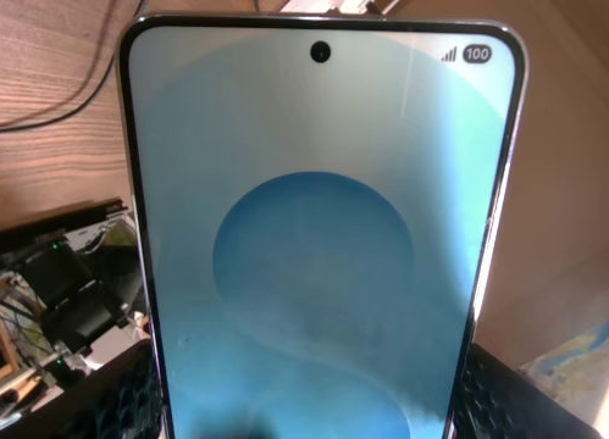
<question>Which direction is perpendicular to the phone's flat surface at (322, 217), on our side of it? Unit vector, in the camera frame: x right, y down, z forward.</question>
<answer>[-0.06, 0.34, -0.94]</answer>
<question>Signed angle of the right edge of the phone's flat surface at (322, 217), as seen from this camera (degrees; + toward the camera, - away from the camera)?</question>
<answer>1</answer>
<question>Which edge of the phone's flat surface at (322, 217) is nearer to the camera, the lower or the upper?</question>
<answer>upper</answer>
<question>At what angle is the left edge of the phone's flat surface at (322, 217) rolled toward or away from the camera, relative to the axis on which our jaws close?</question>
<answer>away by 3 degrees</answer>
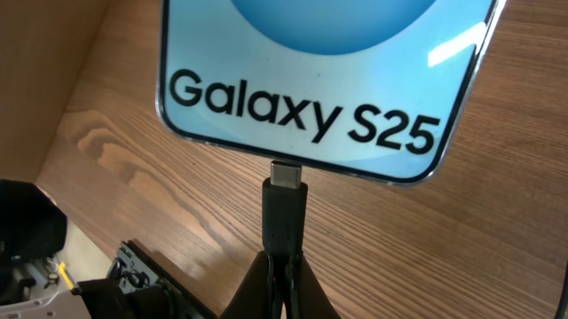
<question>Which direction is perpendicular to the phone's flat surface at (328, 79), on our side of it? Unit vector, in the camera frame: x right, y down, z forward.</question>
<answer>[-0.11, 0.23, -0.97]</answer>
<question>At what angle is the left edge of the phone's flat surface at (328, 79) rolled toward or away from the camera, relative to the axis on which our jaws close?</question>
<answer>away by 6 degrees</answer>
